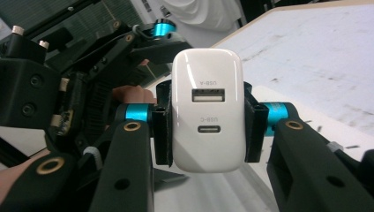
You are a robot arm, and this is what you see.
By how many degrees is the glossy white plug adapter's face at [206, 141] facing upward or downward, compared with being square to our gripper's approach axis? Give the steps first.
Normal (right, down, forward): [-0.06, -0.02, -1.00]
Fingers: [-0.01, -0.31, 0.95]
Result: Up by 19°.
